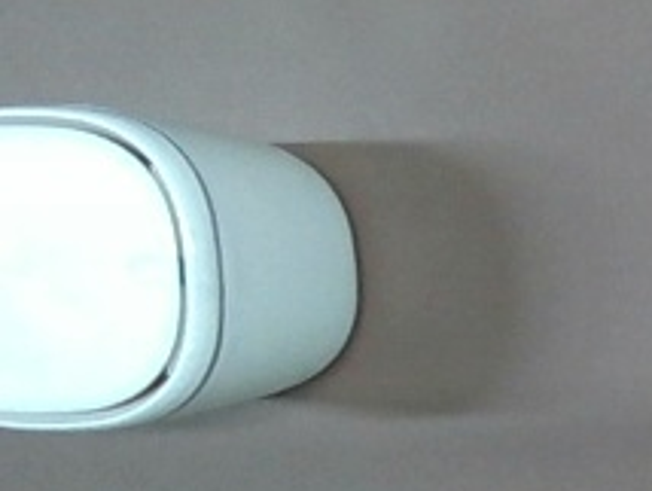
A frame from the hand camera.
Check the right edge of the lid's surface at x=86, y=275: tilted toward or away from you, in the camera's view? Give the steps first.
Normal (right, down, forward): [-0.44, -0.01, -0.90]
Result: toward

